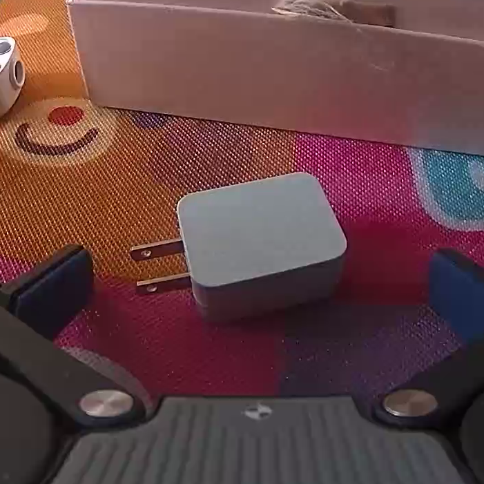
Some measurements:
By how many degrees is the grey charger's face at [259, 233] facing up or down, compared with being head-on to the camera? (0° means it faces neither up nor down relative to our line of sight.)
37° up
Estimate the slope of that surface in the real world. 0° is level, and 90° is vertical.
0°
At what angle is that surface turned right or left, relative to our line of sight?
0°
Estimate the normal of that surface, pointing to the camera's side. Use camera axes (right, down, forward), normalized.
x=-0.03, y=-0.58, z=-0.81
